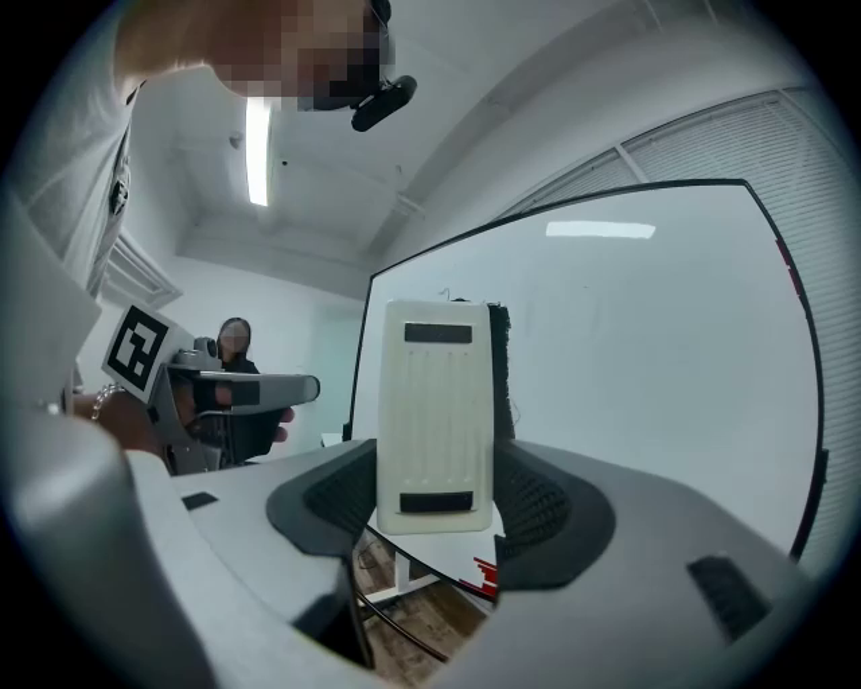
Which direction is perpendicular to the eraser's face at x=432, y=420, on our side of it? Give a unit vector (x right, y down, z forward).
[0.03, -0.28, -0.96]
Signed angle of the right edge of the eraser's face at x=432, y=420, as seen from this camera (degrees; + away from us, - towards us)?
3
